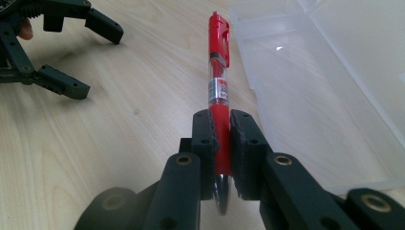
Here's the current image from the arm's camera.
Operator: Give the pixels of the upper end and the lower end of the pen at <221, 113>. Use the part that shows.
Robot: <216, 11> and <225, 214>
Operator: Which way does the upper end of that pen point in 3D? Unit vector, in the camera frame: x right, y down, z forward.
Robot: (0.00, -0.90, 0.43)
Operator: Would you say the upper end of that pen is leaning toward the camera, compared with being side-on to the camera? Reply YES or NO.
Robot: NO
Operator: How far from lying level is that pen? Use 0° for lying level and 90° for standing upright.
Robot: 10°
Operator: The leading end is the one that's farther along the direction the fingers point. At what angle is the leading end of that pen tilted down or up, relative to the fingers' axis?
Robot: up by 47°
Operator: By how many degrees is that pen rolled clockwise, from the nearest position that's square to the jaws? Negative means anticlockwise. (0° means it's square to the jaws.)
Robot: 0
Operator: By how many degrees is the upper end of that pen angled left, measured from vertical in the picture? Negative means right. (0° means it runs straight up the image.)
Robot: 3
